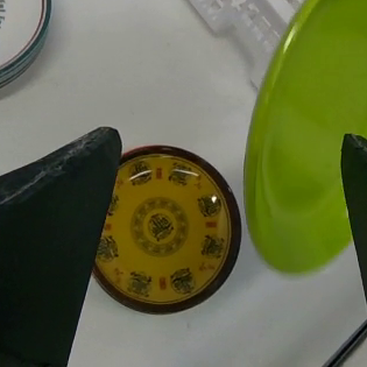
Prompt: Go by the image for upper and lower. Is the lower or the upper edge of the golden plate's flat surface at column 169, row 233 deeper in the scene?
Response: the upper edge

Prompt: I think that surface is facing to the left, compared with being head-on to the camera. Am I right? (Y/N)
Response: N

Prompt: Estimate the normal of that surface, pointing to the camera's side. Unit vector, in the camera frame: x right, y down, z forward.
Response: (0.30, -0.31, -0.90)

